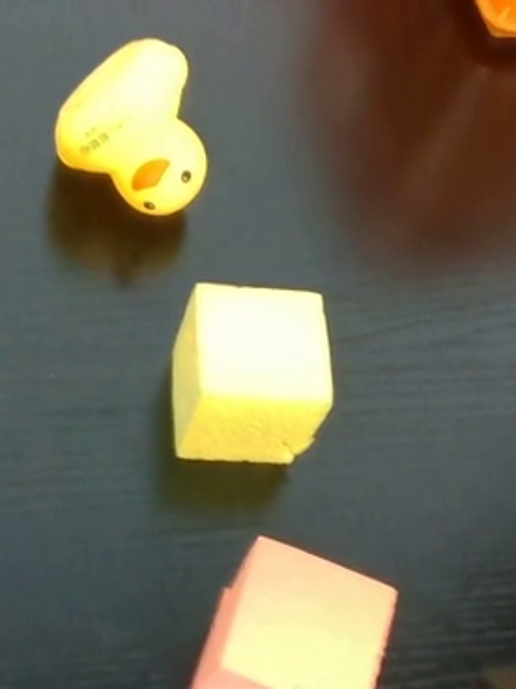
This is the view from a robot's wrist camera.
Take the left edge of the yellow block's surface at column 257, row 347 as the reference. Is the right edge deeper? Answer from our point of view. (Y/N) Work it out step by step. Normal (right, down, forward): [0.23, -0.58, -0.78]
Result: Y
